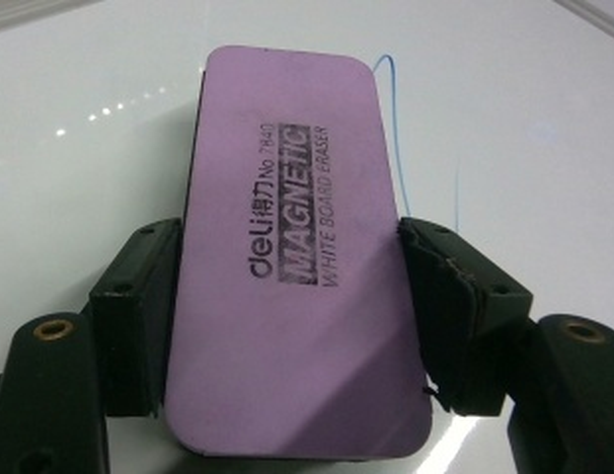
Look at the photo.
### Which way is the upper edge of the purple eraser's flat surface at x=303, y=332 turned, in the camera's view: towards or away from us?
away

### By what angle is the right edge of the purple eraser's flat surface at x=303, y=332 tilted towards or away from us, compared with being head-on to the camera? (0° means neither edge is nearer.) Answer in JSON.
{"direction": "away", "degrees": 15}

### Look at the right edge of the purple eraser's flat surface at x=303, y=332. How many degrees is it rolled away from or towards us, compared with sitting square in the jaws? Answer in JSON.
{"direction": "away", "degrees": 8}

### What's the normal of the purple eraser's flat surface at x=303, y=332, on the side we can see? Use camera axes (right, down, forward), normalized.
(0.25, -0.43, -0.87)

